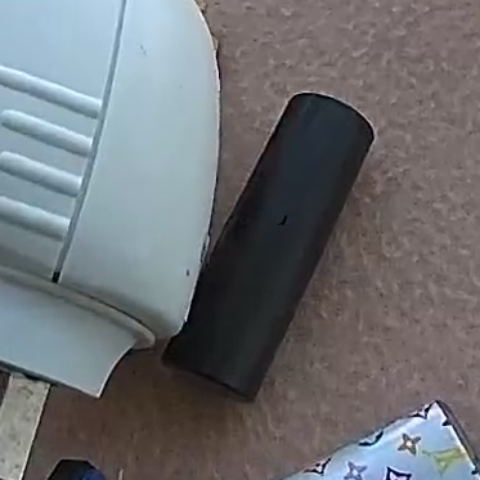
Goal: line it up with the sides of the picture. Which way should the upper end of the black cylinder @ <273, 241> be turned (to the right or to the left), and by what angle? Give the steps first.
Ends: upper <339, 100>; lower <208, 383>
Result: Turn it to the left by 25 deg.
